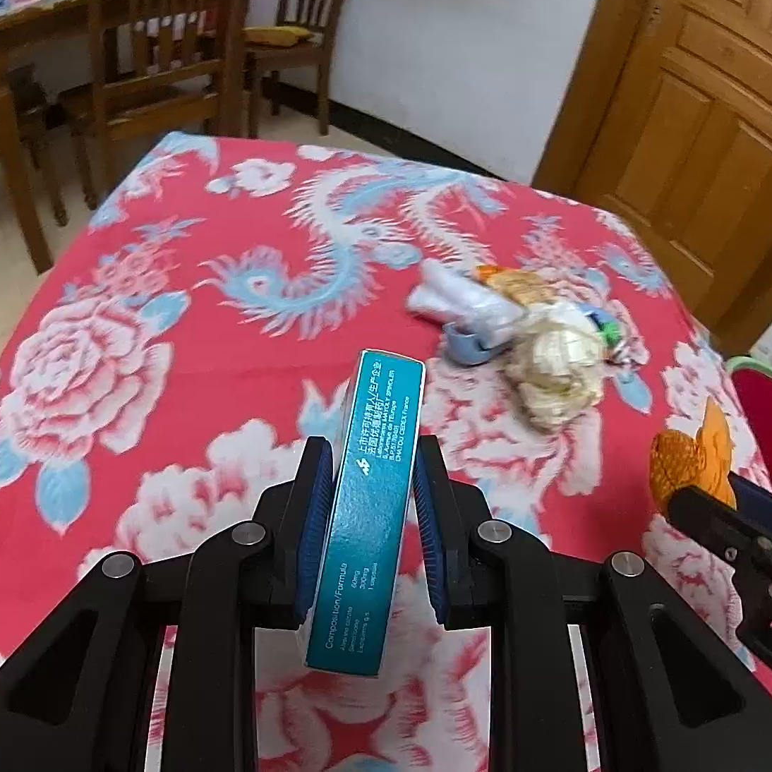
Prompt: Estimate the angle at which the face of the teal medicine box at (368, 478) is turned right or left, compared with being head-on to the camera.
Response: 10 degrees right

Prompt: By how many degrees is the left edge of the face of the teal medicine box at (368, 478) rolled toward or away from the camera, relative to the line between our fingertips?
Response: 10 degrees toward

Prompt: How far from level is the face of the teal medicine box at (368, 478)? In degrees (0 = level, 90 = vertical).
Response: 9 degrees

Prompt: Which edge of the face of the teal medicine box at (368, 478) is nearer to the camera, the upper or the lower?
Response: lower

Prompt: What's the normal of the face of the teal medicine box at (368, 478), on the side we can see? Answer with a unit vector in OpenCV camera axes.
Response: x=0.20, y=-0.45, z=-0.87

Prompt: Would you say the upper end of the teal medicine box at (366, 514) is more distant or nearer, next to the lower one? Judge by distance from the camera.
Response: more distant

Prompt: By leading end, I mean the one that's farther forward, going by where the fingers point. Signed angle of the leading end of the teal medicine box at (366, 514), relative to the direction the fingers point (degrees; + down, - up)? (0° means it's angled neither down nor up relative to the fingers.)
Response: -41

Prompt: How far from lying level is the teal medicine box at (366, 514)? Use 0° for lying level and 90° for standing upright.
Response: 9 degrees

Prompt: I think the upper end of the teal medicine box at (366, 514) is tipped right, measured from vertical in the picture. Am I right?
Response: yes

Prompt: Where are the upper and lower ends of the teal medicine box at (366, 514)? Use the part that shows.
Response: (388, 352) and (342, 673)

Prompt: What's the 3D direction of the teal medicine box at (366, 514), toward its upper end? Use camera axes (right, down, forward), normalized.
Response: x=0.12, y=-0.88, z=0.47

